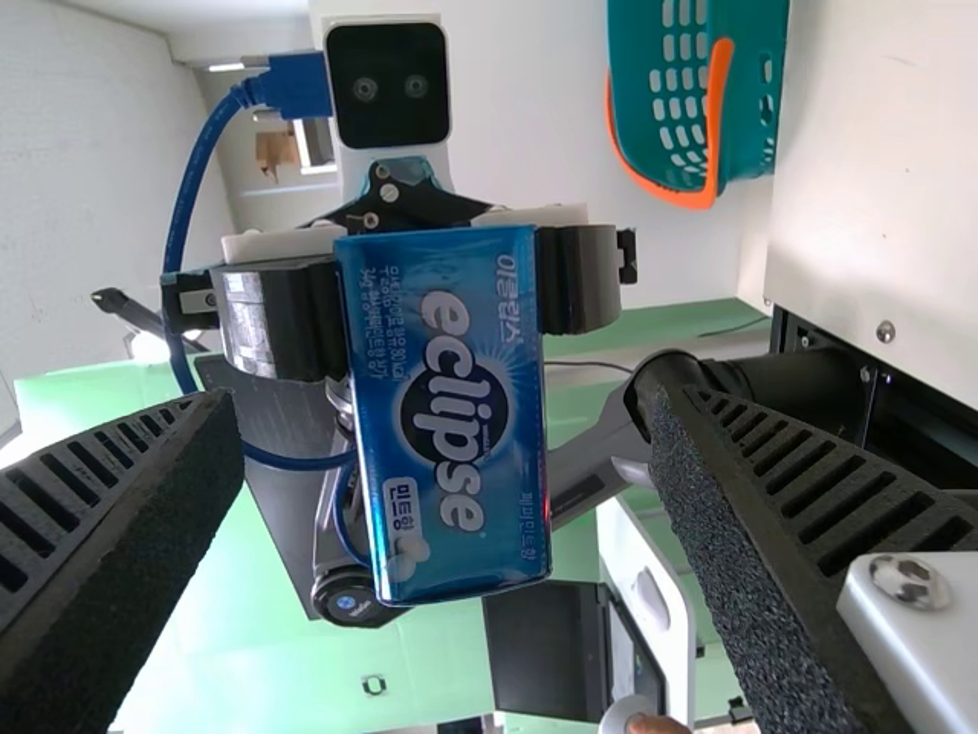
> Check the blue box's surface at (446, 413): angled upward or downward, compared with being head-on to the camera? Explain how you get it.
Normal (right, down, forward): [0.15, 0.23, -0.96]
Result: down
